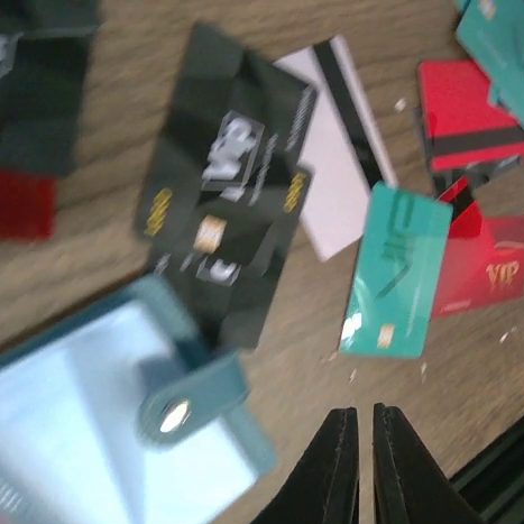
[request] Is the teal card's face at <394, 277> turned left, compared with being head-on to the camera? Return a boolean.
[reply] False
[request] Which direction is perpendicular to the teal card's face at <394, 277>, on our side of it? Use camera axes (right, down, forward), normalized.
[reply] (0.34, 0.12, -0.93)
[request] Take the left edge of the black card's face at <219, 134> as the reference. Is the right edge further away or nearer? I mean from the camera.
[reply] Further away.
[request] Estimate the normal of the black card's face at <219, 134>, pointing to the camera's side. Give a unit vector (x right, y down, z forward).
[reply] (0.35, 0.11, -0.93)
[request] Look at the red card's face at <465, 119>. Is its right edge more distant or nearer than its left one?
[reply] More distant.
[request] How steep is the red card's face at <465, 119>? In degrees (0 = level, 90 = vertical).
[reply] 1°.
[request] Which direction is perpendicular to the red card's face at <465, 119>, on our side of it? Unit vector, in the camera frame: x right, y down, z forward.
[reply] (0.35, 0.11, -0.93)
